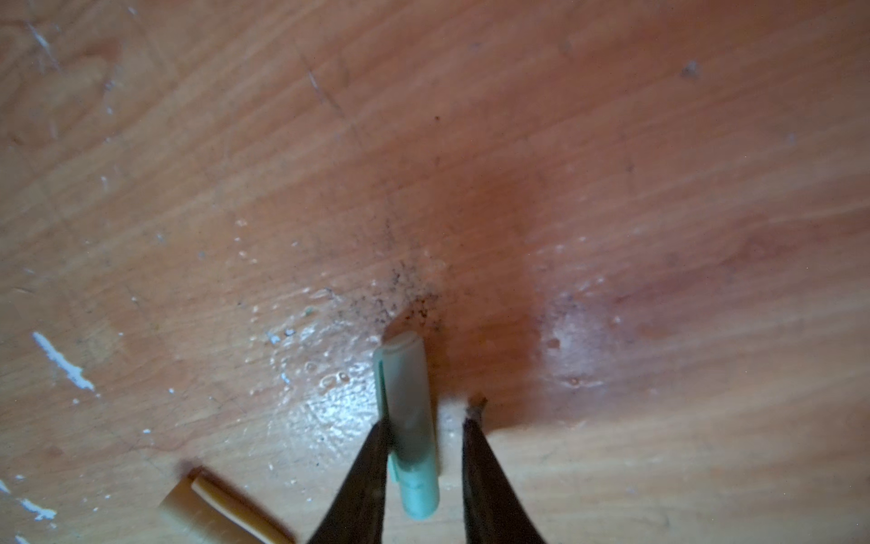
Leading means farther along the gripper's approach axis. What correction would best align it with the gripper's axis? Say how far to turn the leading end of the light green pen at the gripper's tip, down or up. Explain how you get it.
Ends: upper (392, 334); lower (424, 518)
Axis, lower to upper (right, down, forward): x=-0.15, y=-0.96, z=-0.23
Fingers: x=-0.04, y=-0.47, z=0.88
Result: turn it down by 75 deg

